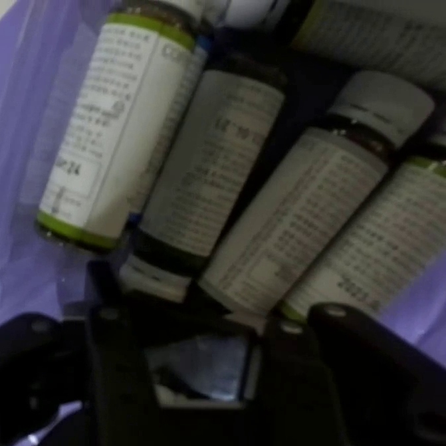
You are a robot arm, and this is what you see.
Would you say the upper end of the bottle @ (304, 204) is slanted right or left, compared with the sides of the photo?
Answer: Right
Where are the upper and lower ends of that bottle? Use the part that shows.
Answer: (397, 77) and (225, 309)
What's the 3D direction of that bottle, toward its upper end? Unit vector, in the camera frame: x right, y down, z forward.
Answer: x=0.55, y=-0.84, z=0.04
